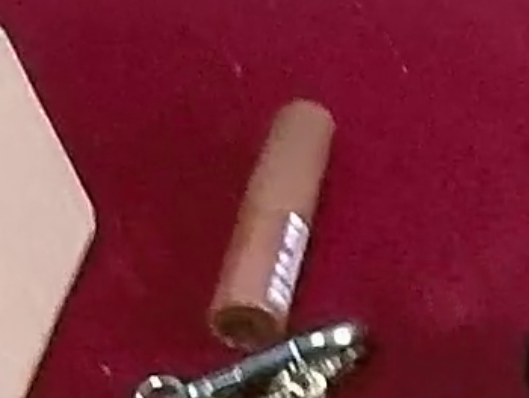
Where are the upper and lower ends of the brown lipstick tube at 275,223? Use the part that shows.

312,101 and 242,348

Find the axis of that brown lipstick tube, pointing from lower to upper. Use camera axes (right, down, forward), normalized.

[0.18, -0.69, 0.71]

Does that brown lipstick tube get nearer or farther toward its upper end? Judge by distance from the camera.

farther

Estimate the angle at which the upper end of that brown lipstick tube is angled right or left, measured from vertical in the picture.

16 deg right

